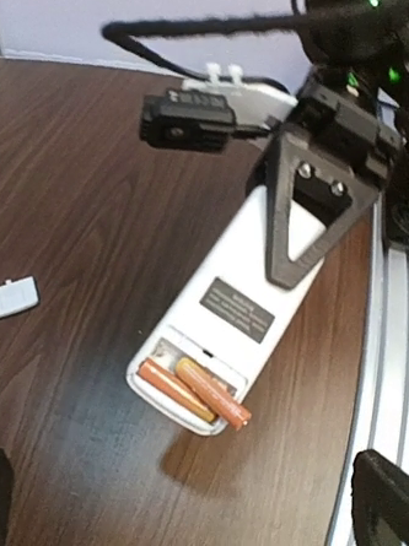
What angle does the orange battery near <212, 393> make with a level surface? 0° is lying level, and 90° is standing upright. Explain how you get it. Ends: right <246, 424>; left <178, 361>
Axis, left to right (right, down, forward): [0.73, 0.64, -0.23]
Up: [0.06, -0.56, -0.82]
Result: 7°
